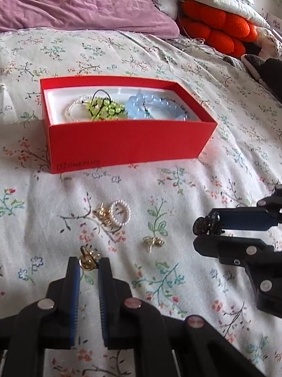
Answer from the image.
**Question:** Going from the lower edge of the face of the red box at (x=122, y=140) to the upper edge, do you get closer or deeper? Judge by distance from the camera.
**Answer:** Closer.

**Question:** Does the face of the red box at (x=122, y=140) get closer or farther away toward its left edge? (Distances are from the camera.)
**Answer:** Closer.

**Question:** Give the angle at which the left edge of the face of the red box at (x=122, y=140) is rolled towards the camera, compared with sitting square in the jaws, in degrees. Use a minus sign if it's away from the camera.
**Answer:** 14

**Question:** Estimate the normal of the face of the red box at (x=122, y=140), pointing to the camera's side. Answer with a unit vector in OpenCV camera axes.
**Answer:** x=0.37, y=0.79, z=-0.49

